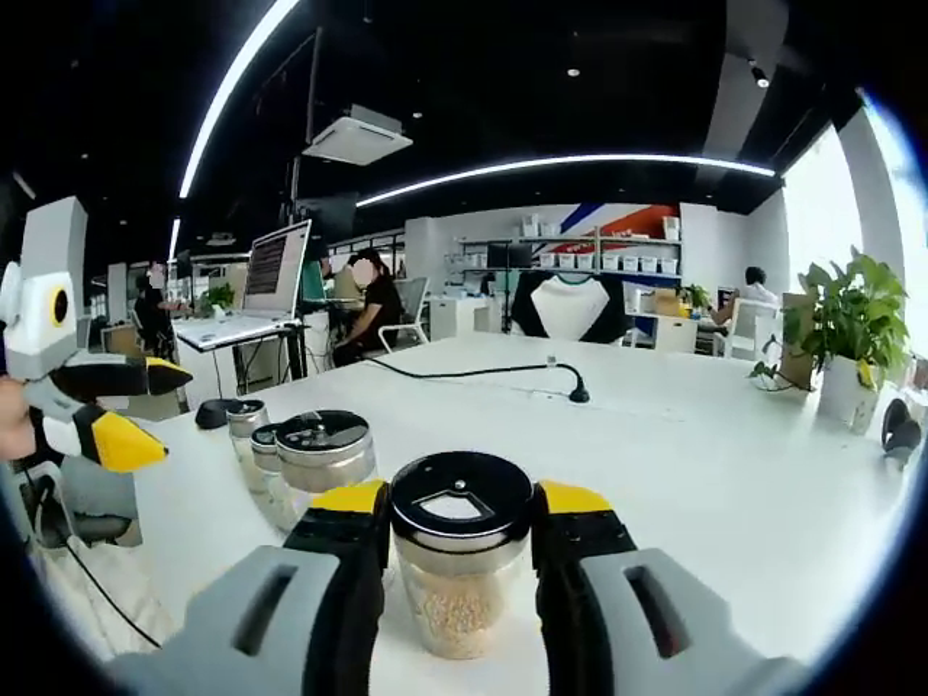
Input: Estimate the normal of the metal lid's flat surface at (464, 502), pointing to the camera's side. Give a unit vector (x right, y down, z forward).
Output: x=0.04, y=-0.97, z=-0.25
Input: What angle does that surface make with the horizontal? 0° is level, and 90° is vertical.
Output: 3°
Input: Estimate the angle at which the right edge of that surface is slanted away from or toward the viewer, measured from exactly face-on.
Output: 3° away from the viewer
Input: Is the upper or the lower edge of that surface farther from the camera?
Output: the upper edge
